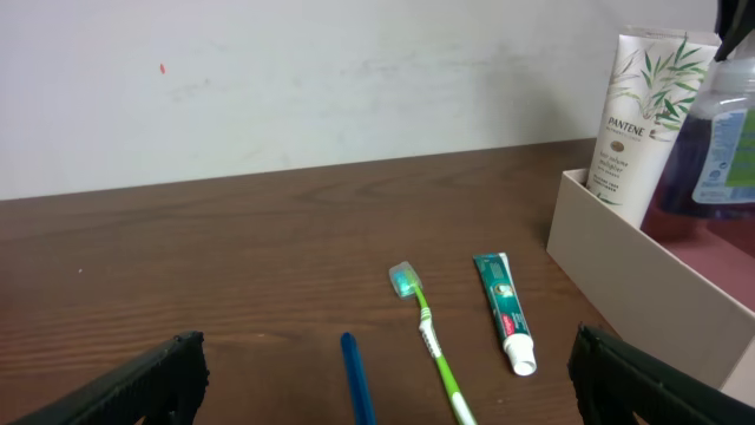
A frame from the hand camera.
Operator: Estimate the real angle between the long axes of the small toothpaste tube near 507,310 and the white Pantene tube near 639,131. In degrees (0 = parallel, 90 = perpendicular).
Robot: 86 degrees
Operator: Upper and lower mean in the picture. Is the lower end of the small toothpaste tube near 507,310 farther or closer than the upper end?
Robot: closer
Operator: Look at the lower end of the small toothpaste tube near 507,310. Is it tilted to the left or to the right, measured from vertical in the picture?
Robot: right
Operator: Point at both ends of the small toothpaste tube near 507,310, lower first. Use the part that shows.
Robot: 526,375 and 488,251
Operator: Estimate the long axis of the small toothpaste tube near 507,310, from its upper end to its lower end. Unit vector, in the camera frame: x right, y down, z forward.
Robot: [-0.06, 0.52, -0.85]
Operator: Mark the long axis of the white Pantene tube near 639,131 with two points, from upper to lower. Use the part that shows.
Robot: 666,26 and 616,222
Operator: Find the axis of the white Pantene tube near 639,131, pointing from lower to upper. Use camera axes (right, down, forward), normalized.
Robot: [-0.06, -0.89, -0.46]
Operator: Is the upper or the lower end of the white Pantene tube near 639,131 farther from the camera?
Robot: lower
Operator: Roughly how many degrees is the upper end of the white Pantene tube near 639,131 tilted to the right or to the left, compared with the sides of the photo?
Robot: right by 14 degrees
